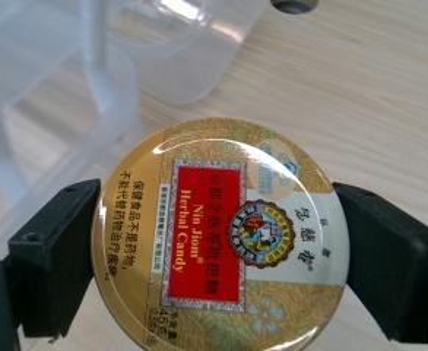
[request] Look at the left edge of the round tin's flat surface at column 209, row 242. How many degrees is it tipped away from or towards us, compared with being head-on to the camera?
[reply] 3 degrees towards
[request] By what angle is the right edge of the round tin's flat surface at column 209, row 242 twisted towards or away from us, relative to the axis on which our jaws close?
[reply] 2 degrees towards
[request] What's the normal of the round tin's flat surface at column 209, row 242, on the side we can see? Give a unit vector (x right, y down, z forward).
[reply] [0.07, -0.33, -0.94]
